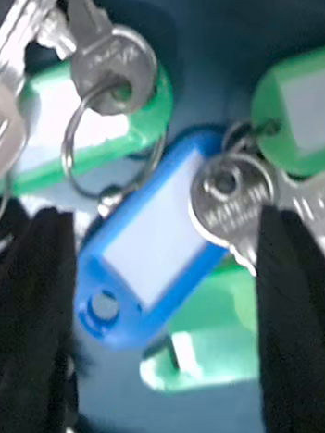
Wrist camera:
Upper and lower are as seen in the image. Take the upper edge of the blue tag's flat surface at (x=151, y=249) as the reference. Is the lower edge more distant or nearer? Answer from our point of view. more distant
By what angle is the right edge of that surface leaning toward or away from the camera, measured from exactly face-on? 6 degrees toward
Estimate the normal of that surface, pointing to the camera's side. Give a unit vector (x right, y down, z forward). x=-0.07, y=0.37, z=-0.93
